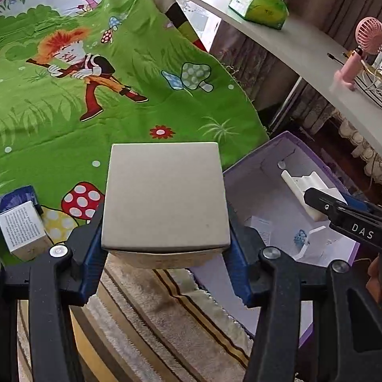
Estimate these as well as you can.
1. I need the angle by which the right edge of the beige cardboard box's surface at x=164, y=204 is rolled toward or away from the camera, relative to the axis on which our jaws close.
1° toward
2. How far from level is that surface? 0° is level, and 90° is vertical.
12°
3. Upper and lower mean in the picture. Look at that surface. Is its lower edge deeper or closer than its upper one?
Closer
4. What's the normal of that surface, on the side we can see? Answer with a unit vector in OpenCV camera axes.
x=0.10, y=-0.41, z=-0.91
